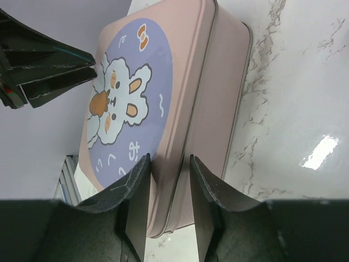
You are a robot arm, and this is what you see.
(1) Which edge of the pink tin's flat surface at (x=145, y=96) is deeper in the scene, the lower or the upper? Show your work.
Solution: Normal (right, down, forward): (-0.74, -0.12, -0.66)
Result: Upper
